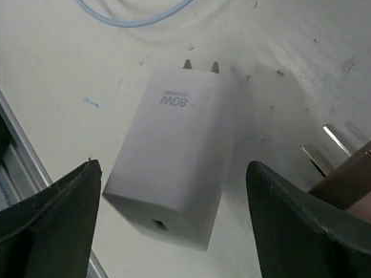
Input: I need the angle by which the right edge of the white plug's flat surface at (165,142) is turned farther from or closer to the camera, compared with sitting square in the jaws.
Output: closer to the camera by 19 deg
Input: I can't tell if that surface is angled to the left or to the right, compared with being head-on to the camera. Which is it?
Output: to the left
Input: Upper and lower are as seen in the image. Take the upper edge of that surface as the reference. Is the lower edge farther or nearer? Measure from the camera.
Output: nearer
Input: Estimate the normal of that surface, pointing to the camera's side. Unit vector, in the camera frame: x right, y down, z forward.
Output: x=-0.30, y=-0.42, z=-0.85
